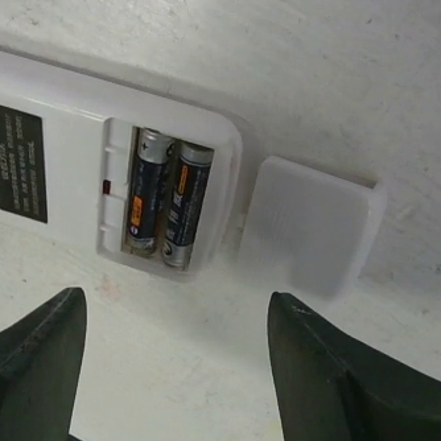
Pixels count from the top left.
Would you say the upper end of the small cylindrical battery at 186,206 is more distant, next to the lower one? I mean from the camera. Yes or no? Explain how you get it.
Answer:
Ends: upper 197,145; lower 174,267
Axis, lower to upper (right, down, forward): [0.19, -0.75, -0.63]
Result: no
